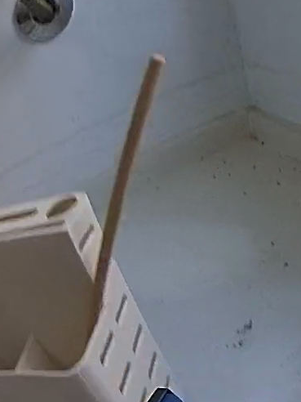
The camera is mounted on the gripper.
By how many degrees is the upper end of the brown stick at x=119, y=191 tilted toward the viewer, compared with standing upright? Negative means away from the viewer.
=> -2
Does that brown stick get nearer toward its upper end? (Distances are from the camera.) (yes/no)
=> yes
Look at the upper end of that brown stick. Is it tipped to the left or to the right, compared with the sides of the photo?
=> right
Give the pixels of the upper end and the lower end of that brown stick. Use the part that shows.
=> x=159, y=55 and x=92, y=330
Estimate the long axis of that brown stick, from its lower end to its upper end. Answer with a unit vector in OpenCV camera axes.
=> [0.24, -0.91, -0.32]
